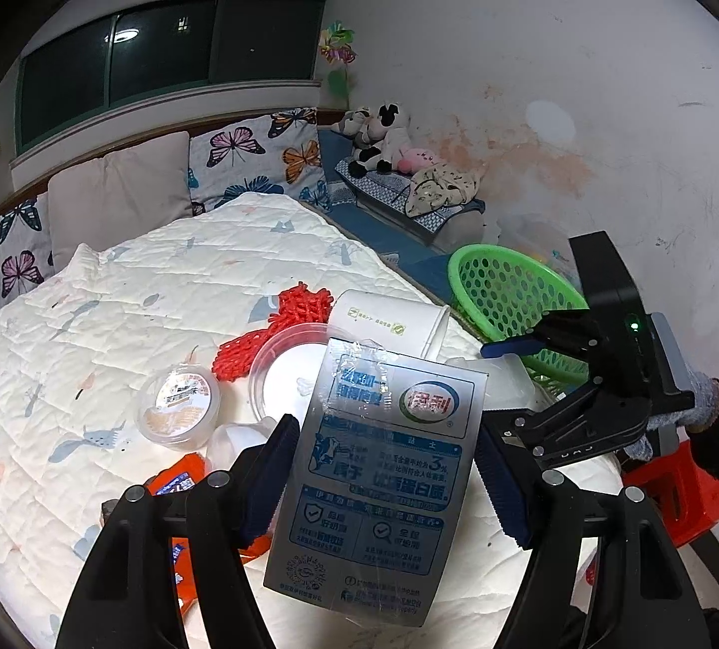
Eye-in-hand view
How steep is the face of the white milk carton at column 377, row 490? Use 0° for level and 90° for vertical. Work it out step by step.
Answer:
Normal (right, down, forward): (-0.09, -0.47, -0.88)
Up: (0.08, -0.74, -0.67)
Result: 22°
